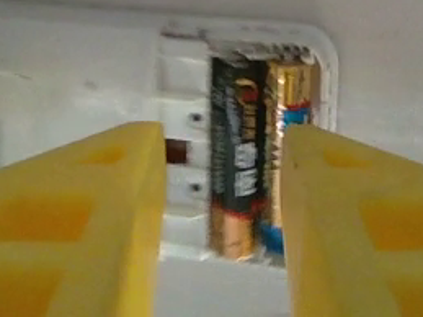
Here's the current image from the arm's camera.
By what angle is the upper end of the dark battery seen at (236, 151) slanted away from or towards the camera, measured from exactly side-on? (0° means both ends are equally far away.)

towards the camera by 27 degrees

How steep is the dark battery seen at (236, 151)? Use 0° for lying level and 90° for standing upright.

0 degrees

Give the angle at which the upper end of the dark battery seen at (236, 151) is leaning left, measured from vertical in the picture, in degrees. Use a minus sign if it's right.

-3

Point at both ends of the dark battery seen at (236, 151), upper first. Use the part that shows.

(241, 53) and (231, 259)

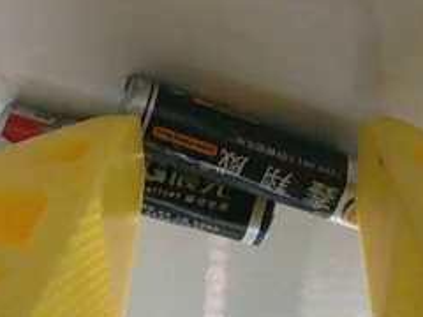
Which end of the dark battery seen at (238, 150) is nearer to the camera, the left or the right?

the left end

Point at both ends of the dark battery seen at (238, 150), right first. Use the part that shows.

(363, 201) and (118, 101)

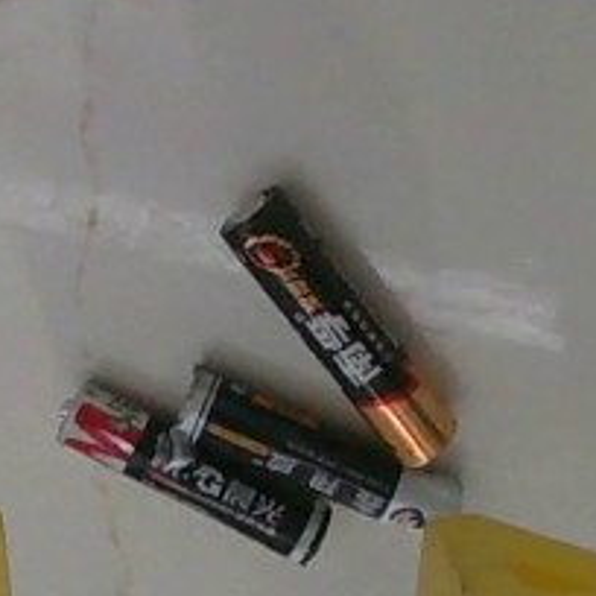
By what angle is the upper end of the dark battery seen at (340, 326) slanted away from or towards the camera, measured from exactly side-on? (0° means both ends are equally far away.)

towards the camera by 20 degrees

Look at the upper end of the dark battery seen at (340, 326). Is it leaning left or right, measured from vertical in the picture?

left

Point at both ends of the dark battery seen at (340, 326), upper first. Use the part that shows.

(246, 205) and (439, 454)

